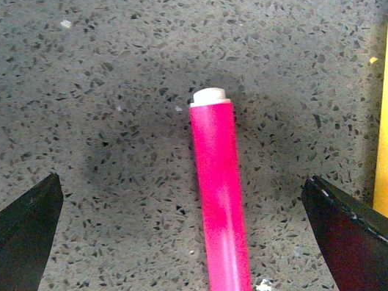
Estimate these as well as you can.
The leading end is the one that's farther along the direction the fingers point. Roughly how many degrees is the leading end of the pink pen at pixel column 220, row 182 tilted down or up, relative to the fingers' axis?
up by 62 degrees
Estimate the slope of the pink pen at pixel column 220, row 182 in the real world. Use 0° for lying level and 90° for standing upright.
2 degrees
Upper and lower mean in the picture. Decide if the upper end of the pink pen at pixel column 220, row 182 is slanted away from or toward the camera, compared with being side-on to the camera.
toward the camera
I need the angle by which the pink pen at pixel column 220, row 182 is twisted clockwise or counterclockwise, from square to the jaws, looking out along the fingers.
counterclockwise by 8 degrees
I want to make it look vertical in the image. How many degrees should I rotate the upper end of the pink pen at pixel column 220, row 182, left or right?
turn it right by 6 degrees
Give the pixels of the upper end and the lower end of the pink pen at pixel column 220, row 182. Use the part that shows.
column 211, row 88 and column 230, row 290
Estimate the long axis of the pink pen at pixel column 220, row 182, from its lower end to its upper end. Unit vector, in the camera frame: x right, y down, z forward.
x=-0.10, y=-0.99, z=-0.14
